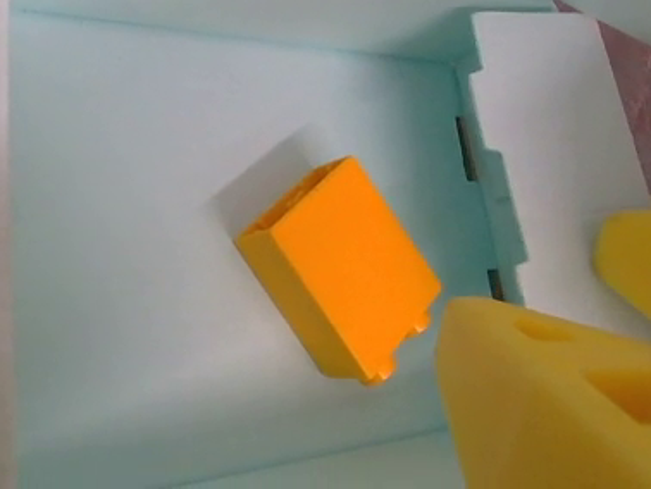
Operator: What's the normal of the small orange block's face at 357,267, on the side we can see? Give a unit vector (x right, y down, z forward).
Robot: x=0.57, y=-0.14, z=-0.81
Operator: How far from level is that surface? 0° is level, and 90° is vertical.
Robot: 3 degrees
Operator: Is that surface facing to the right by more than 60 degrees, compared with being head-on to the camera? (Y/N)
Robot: N
